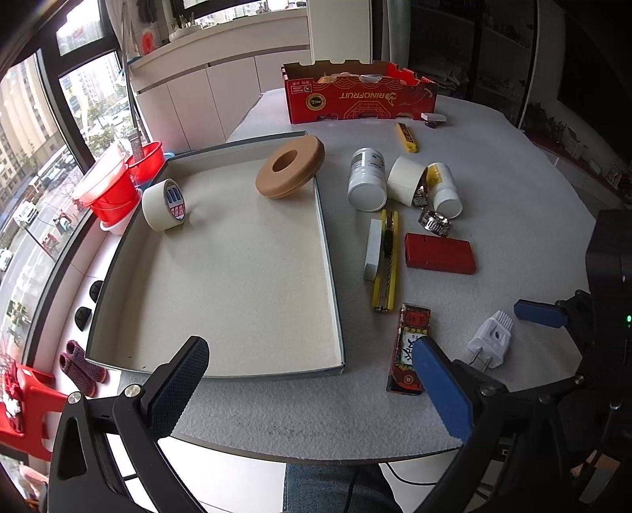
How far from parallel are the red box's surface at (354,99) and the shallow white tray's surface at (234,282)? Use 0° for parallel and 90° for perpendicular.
89°
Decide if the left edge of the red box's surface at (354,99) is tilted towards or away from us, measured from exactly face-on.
towards
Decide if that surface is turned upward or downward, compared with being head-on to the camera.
down
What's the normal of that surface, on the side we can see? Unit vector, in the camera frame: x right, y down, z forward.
(0.15, 0.81, -0.57)
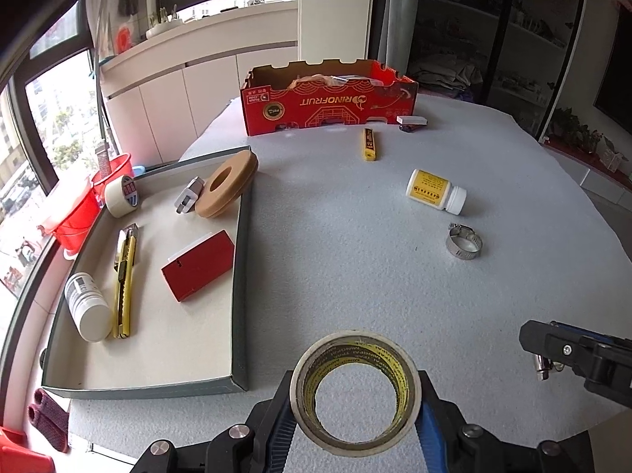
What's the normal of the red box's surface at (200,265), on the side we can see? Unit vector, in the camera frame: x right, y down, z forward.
(0.27, -0.41, -0.87)
